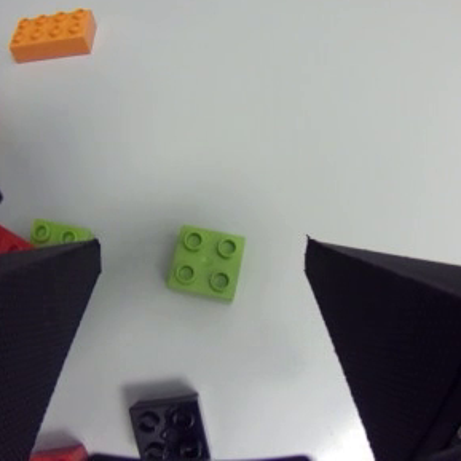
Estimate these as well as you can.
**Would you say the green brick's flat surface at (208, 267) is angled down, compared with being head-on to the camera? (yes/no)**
No

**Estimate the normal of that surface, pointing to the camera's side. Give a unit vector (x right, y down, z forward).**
(0.06, -0.27, -0.96)

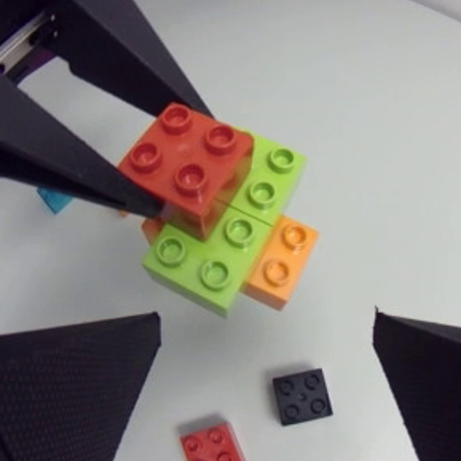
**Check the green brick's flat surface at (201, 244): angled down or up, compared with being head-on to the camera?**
Up

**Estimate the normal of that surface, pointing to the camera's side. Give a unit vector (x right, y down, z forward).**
(-0.02, -0.39, -0.92)

